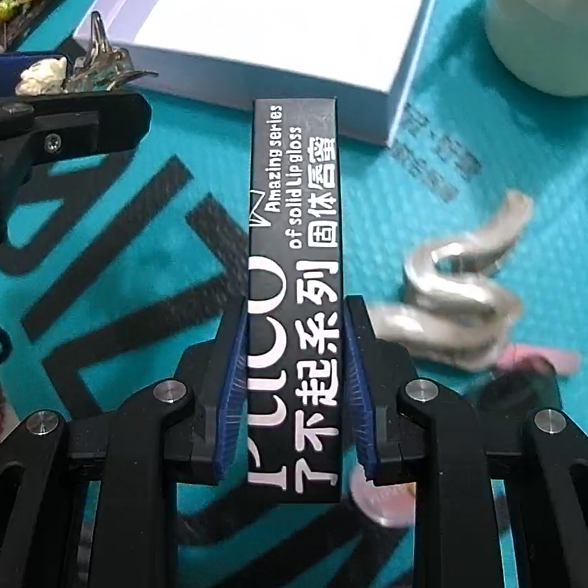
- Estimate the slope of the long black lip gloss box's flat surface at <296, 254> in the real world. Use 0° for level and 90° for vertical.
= 9°.
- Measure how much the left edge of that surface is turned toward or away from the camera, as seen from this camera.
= Away by 3°.
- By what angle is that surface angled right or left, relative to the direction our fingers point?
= Left by 4°.
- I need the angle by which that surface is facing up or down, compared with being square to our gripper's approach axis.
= Up by 32°.
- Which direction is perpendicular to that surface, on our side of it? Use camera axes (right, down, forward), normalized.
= [-0.06, -0.06, -1.00]
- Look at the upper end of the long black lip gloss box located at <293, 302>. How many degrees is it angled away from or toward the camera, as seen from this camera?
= Away by 4°.
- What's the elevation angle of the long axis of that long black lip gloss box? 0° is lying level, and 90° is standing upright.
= 0°.
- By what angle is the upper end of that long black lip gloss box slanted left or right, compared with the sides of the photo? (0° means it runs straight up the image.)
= 0°.
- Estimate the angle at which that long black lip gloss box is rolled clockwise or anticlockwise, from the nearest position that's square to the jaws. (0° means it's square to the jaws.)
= 0°.
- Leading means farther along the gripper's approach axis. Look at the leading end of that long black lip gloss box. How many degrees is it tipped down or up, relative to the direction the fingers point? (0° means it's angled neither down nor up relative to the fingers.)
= Up by 57°.
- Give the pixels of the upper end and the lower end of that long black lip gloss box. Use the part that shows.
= <293, 98> and <294, 502>
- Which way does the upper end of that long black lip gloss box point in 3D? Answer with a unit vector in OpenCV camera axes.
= [0.00, -1.00, 0.08]
